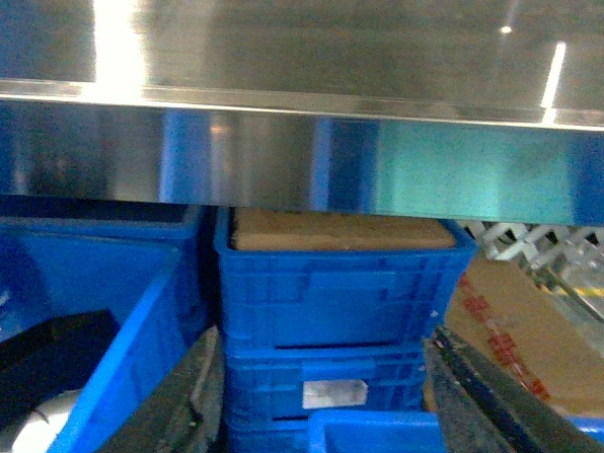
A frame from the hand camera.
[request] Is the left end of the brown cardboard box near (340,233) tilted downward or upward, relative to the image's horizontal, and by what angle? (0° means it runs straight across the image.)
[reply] 2 deg up
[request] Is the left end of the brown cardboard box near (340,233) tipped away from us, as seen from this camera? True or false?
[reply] False
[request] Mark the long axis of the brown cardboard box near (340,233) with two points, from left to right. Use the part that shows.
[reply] (232,230) and (454,236)
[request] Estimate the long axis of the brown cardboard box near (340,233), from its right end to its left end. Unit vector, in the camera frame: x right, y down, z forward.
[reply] x=-0.99, y=-0.03, z=-0.12
